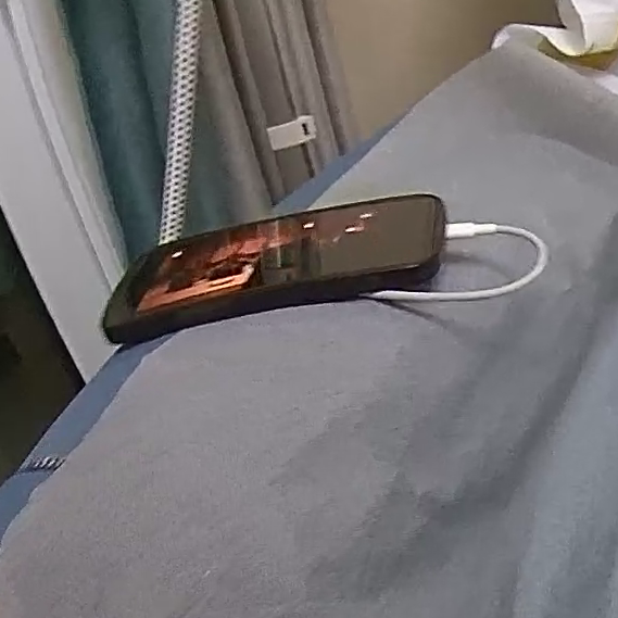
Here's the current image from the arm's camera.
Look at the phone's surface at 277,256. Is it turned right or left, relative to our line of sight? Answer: Left
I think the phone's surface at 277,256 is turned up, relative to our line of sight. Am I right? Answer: Yes
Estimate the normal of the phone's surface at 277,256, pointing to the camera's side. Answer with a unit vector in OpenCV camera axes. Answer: [-0.22, -0.82, -0.53]
